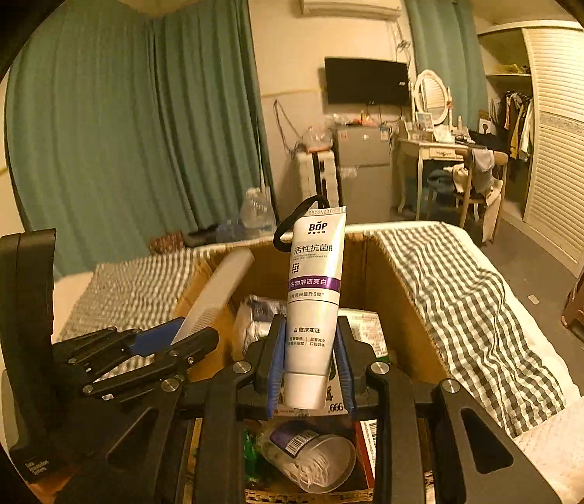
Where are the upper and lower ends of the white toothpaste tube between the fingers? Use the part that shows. (x=320, y=204) and (x=302, y=409)
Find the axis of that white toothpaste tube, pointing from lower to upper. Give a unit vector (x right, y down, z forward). (0.11, -0.91, 0.41)
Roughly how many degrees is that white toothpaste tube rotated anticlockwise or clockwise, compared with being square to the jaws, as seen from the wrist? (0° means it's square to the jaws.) Clockwise by 6 deg
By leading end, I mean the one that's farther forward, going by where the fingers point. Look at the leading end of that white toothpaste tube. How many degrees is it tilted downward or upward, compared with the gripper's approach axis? Up by 52 deg
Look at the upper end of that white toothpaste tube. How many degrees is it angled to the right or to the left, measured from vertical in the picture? Right by 5 deg
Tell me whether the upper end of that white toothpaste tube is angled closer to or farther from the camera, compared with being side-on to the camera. Farther
